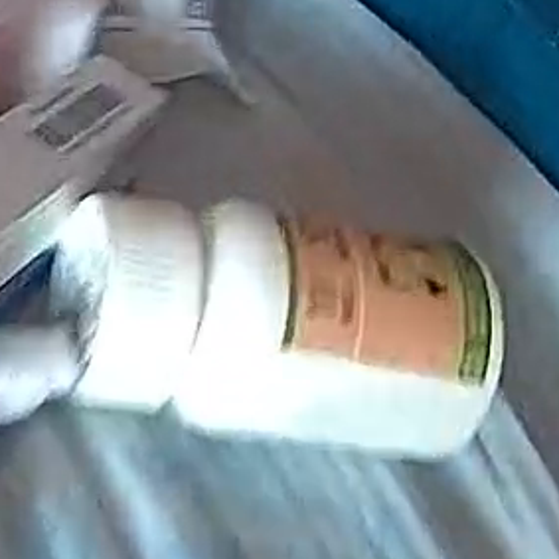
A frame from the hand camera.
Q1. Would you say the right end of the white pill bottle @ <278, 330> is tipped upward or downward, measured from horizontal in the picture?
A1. Downward.

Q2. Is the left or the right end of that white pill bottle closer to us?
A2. The left end.

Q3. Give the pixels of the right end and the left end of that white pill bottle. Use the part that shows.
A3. <501, 372> and <50, 290>

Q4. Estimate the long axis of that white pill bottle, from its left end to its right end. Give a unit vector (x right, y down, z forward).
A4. [0.92, 0.16, 0.35]

